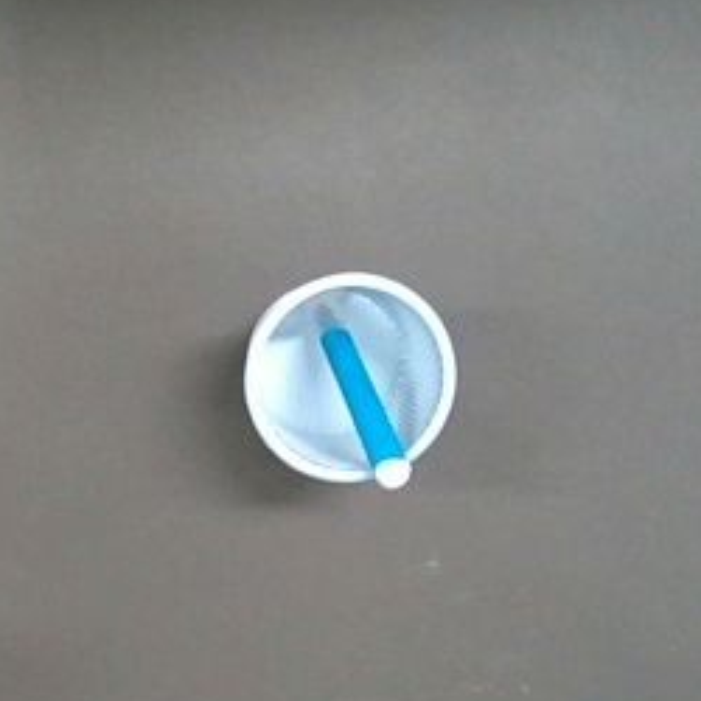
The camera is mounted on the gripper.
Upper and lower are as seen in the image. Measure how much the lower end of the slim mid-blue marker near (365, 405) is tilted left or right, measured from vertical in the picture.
24° right

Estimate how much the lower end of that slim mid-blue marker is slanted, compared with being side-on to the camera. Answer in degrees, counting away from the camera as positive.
-44

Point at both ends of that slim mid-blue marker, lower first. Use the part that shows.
(400, 485) and (329, 325)

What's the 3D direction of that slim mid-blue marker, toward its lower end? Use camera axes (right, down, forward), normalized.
[0.28, 0.62, -0.73]

